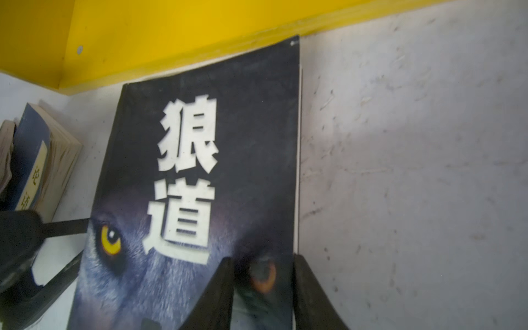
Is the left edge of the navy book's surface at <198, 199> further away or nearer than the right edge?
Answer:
Further away
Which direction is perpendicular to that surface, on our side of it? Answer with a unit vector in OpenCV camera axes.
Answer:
(-0.30, -0.16, -0.94)
